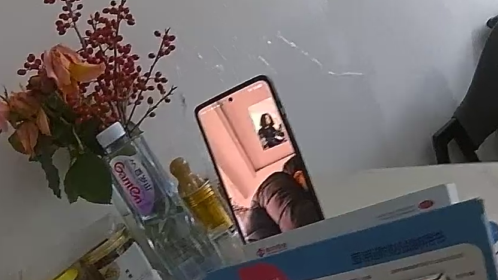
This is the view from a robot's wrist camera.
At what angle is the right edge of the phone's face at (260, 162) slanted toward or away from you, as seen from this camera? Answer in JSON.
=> {"direction": "toward", "degrees": 21}
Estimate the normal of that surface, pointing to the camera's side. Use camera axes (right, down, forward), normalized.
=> x=-0.39, y=0.02, z=-0.92
